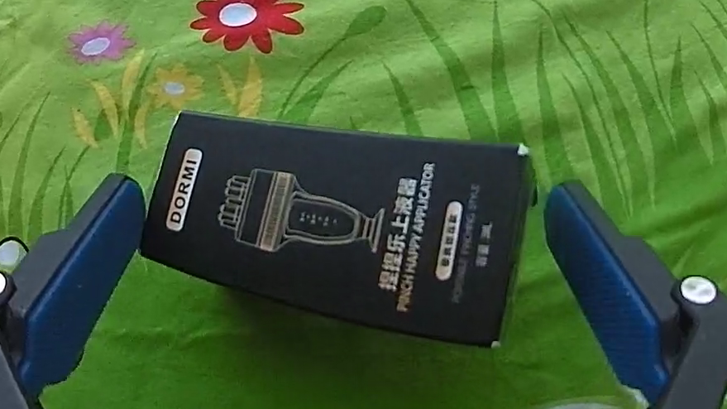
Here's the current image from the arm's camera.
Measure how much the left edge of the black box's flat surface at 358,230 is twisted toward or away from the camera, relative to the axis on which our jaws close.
10 degrees away from the camera
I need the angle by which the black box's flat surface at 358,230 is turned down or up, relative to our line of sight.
7 degrees up
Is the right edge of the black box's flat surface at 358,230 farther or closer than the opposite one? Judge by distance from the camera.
closer
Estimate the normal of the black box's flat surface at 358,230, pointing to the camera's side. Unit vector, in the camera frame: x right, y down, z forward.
(-0.15, -0.17, -0.97)
